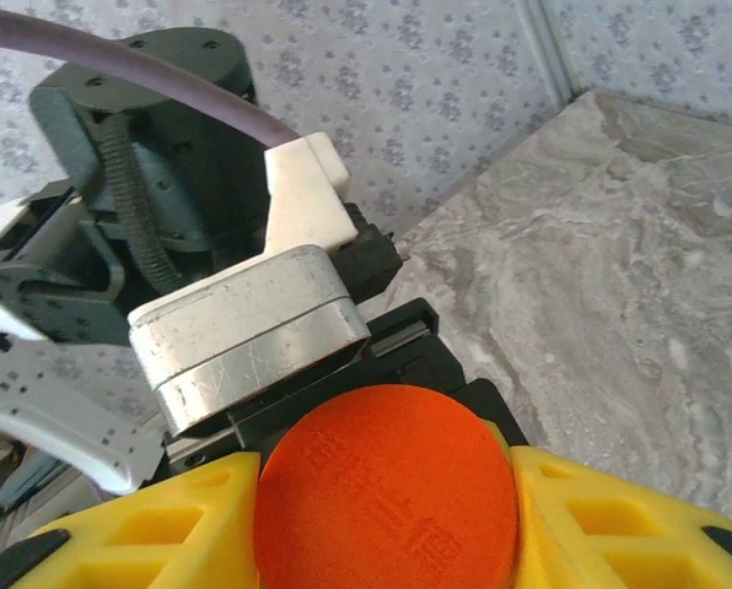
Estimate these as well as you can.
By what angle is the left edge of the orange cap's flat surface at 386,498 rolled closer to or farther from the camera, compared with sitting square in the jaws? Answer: 4° farther from the camera.
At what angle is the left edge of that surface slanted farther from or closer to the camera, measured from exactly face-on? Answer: 4° farther from the camera.
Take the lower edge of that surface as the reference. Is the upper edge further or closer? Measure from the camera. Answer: Further.
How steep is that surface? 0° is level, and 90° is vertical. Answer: 28°.
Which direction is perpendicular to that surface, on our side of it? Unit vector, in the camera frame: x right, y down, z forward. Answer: x=-0.11, y=-0.61, z=-0.78
